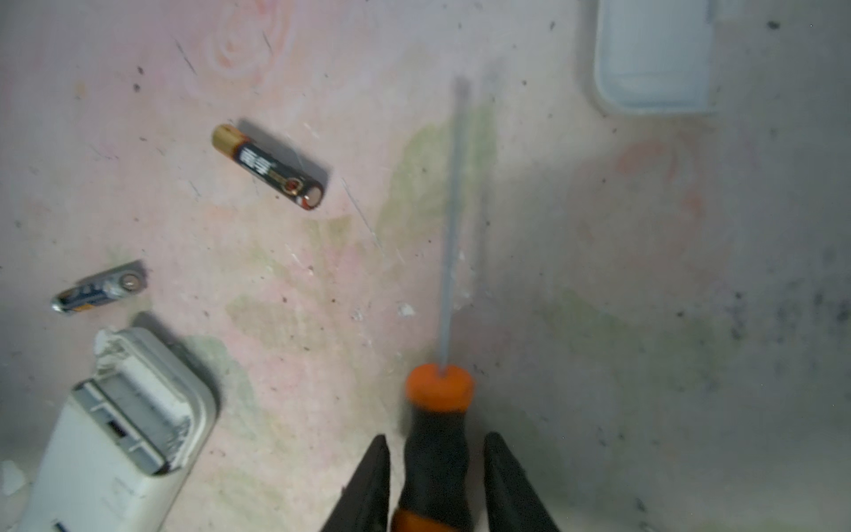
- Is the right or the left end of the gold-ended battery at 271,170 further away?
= the left end
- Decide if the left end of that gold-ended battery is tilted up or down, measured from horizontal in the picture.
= up
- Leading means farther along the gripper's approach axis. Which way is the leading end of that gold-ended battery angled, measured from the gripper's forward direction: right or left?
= left
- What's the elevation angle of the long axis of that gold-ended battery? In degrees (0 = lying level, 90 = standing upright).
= 1 degree
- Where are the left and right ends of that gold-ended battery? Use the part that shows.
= 213,130 and 319,203
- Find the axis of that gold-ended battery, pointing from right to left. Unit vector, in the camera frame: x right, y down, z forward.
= (-0.83, -0.53, 0.20)
